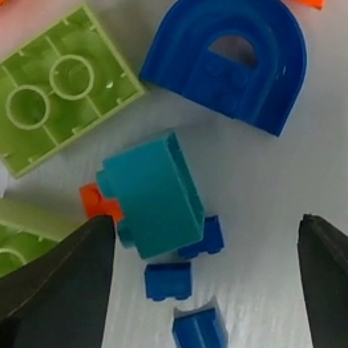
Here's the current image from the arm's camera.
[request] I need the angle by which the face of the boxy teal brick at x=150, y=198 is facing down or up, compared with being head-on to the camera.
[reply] 13 degrees down.
